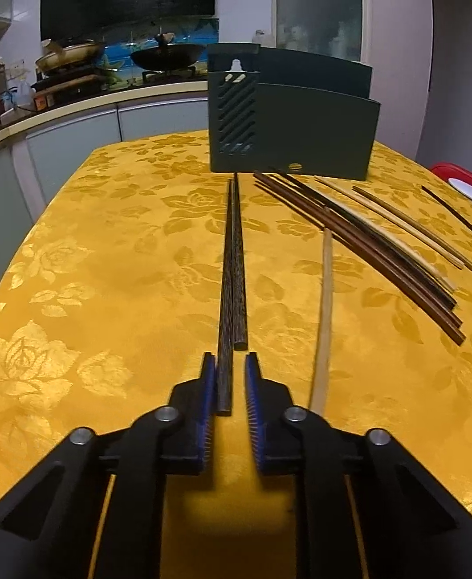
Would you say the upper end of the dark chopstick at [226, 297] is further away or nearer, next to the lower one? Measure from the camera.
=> further away
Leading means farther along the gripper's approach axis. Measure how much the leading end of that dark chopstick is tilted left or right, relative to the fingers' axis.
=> 2 deg right
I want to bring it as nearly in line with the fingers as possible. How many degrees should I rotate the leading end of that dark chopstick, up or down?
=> turn it 31 deg down
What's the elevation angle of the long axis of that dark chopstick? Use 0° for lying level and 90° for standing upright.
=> 1 deg
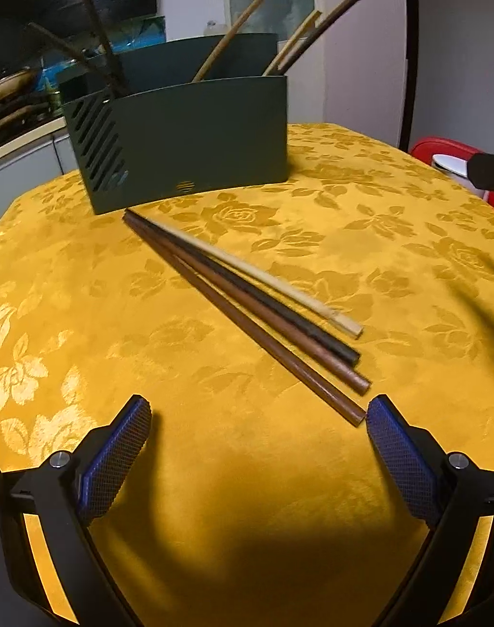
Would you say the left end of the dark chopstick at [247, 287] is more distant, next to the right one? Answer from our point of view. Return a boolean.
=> true
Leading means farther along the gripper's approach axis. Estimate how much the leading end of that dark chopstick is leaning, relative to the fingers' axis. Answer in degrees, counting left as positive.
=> 48
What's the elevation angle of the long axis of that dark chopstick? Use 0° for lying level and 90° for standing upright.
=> 1 deg
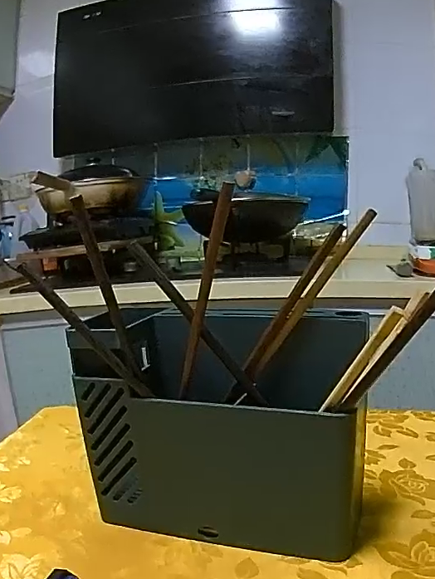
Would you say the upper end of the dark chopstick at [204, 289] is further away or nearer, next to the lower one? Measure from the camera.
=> nearer
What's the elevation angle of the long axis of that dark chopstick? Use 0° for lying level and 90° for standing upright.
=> 71 deg
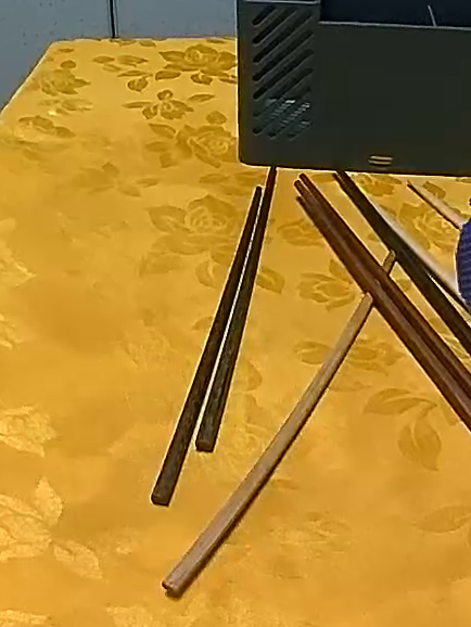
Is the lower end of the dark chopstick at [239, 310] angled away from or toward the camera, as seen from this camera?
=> toward
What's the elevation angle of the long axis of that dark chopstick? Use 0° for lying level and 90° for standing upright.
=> 0 deg
